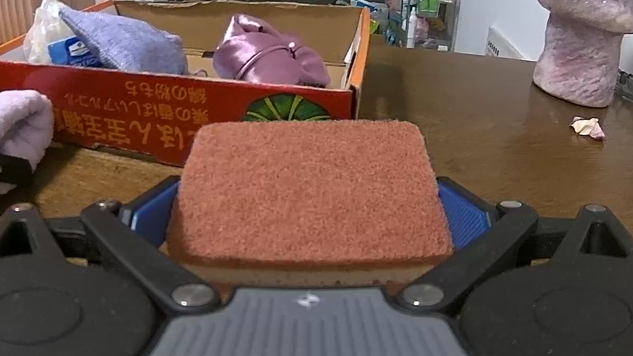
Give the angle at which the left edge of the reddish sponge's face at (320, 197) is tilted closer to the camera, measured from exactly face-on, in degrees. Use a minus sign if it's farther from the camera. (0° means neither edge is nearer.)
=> 3
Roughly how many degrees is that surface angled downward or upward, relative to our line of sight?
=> 38 degrees upward
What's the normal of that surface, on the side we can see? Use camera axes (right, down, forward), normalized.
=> [0.03, -0.66, -0.75]
